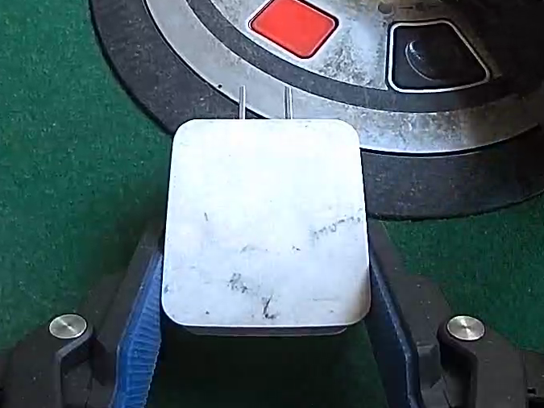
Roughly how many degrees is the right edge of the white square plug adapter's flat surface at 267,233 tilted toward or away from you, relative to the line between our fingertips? 1° toward me
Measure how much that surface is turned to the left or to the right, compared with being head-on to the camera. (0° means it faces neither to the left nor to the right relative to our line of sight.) 1° to the right
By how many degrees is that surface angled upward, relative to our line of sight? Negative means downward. 15
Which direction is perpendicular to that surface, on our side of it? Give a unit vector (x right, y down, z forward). (0.02, -0.31, -0.95)
